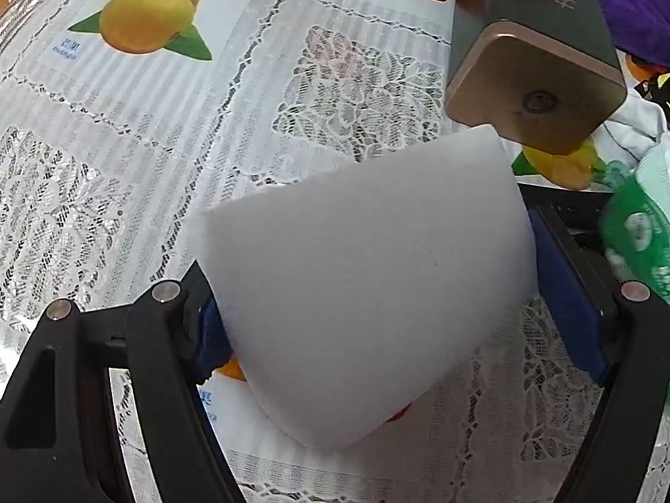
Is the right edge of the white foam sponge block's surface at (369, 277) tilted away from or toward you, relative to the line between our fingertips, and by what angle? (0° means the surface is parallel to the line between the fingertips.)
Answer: 21° away
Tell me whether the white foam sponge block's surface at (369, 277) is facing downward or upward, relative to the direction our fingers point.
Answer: up
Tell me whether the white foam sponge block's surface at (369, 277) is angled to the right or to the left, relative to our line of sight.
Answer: right
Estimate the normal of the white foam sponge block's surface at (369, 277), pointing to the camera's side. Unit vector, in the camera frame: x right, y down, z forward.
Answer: [0.23, 0.02, -0.97]
